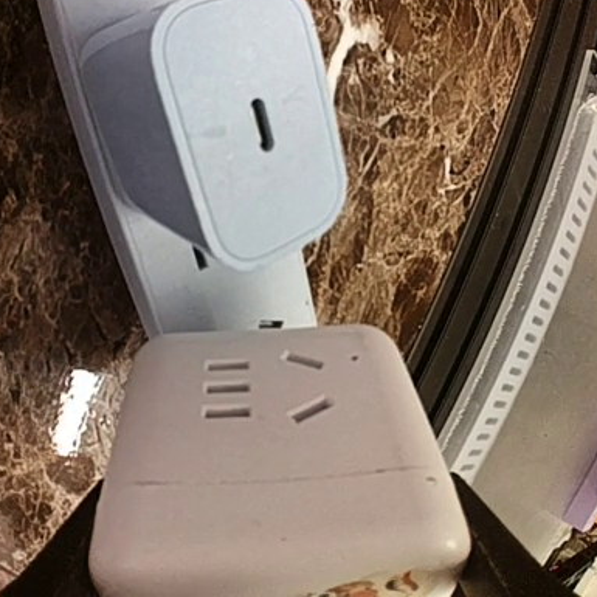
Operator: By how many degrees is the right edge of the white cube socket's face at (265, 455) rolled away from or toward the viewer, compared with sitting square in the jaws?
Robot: 0 deg
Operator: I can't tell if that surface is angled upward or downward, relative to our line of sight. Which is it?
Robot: upward
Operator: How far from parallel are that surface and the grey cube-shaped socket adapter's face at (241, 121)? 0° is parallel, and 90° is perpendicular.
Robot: 83 deg
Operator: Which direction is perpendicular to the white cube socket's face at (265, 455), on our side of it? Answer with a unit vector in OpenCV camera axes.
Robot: [0.01, -0.86, -0.52]
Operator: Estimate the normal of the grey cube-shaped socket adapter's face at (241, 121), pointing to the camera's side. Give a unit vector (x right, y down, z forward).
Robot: [0.56, 0.31, -0.77]
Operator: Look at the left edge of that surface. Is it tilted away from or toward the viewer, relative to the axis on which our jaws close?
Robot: toward the viewer
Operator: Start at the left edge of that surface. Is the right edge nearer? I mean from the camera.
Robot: nope
